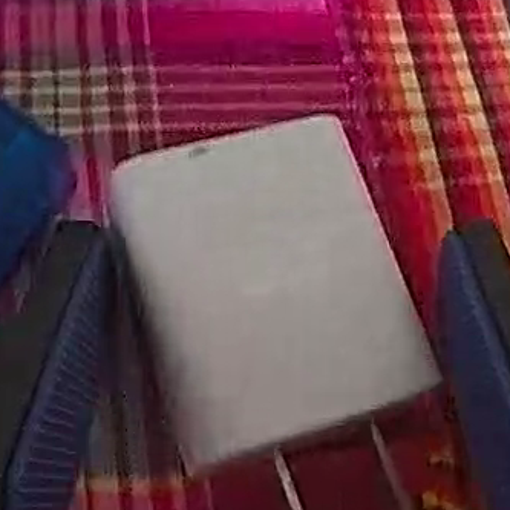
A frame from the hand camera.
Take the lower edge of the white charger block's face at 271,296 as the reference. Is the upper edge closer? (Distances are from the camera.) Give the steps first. Normal (right, down, forward): (0.17, -0.31, -0.94)
Result: No.
